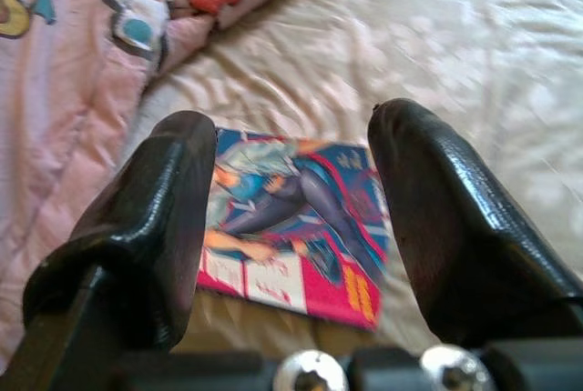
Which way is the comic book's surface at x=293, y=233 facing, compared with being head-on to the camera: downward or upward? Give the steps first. Normal (right, down, forward): (-0.07, -0.46, -0.88)
Result: upward
